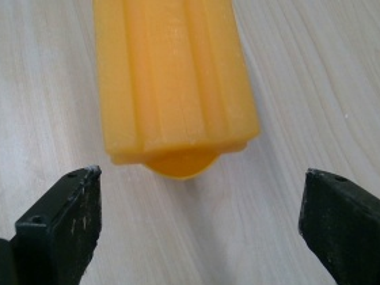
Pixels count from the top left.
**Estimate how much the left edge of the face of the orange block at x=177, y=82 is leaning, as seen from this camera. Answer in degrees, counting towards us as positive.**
4

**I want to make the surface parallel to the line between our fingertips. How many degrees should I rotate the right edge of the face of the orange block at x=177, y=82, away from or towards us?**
Turn it towards us by 2°

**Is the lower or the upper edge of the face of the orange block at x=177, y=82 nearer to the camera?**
The lower edge

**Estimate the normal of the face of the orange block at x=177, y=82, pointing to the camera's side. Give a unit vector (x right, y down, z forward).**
[0.10, -0.32, -0.94]

